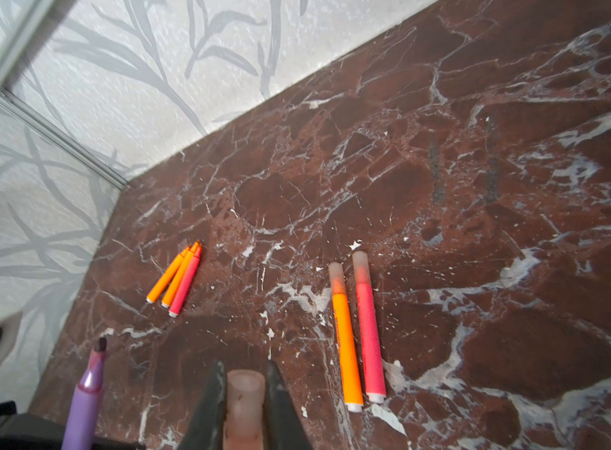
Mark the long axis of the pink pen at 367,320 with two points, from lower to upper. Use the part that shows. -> 377,403 and 360,251
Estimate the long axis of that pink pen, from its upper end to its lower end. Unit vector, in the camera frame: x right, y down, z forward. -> (0.00, 0.84, -0.54)
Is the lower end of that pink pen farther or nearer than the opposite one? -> Nearer
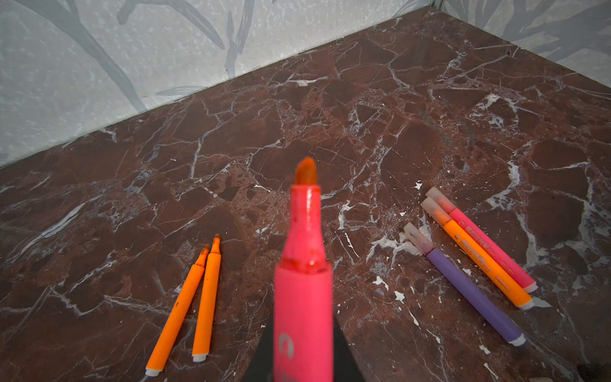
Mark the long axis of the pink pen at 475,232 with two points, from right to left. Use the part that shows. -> 534,290 and 430,189
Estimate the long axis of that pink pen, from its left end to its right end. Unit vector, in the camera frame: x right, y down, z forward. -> (0.48, 0.71, -0.51)
